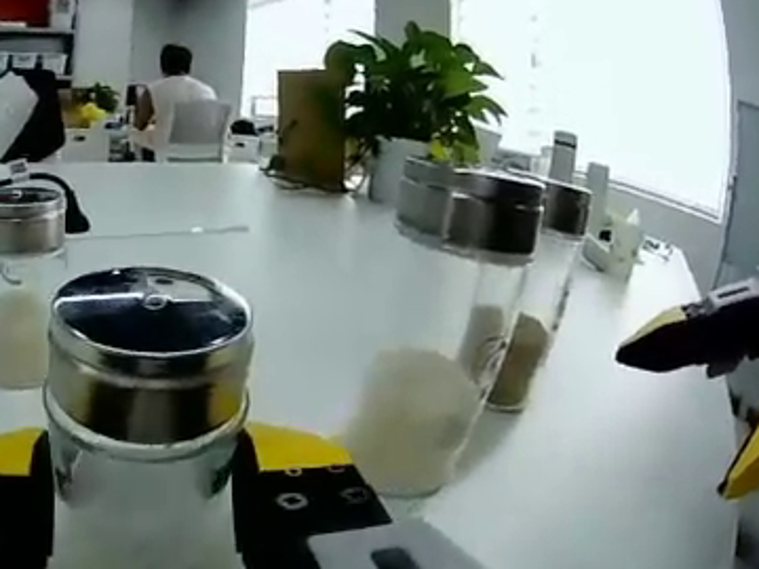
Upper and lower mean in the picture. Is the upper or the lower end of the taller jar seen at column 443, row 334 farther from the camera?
Lower
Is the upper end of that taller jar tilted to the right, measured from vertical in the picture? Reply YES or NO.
YES
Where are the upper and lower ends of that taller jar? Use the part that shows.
column 480, row 168 and column 378, row 491
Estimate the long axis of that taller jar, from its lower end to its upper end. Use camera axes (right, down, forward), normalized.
x=0.21, y=-0.93, z=-0.30
